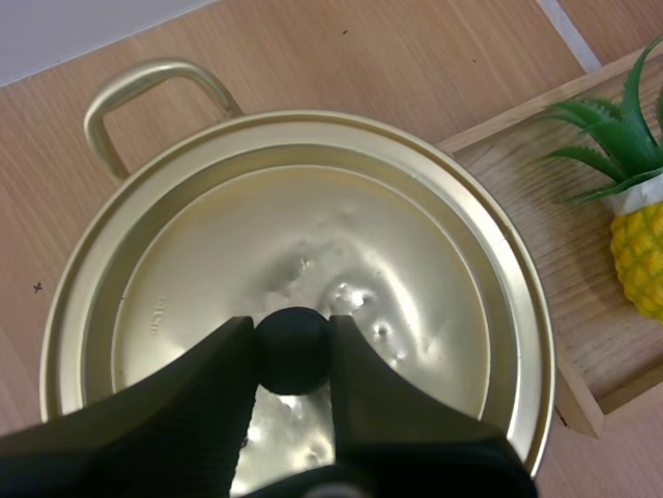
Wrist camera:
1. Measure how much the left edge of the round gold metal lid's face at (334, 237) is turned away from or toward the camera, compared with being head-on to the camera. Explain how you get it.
Normal (right, down, forward): (0.00, -0.11, -0.99)
Result: 0°.
